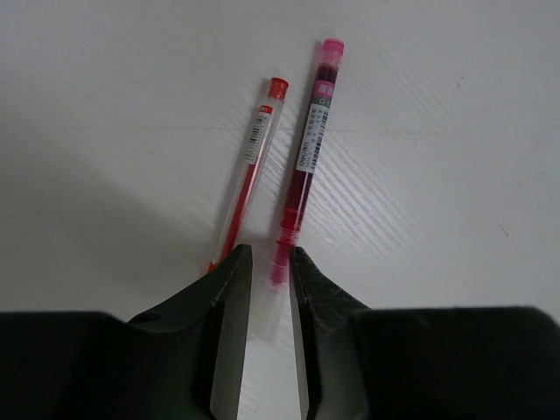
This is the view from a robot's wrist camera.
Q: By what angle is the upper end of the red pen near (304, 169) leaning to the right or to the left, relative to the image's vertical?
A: 14 deg right.
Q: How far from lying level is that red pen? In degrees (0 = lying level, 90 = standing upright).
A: 1 deg.
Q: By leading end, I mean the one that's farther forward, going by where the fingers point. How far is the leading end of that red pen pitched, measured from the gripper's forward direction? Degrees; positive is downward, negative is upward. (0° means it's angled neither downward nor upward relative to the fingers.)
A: -45
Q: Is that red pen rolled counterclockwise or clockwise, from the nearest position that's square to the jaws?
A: CW.
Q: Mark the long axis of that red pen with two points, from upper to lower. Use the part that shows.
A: (335, 39) and (274, 287)
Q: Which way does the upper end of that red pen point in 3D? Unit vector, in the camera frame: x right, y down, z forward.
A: x=0.23, y=-0.97, z=-0.09
